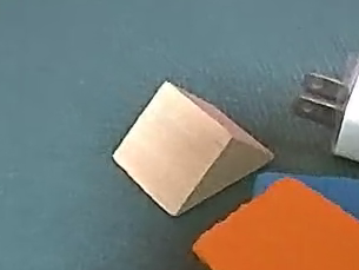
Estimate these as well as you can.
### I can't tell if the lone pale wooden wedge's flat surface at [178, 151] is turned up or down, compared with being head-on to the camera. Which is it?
up

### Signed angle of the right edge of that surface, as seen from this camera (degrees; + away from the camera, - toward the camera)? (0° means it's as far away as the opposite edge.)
-31

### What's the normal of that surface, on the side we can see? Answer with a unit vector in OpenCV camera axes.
x=-0.50, y=-0.27, z=-0.82

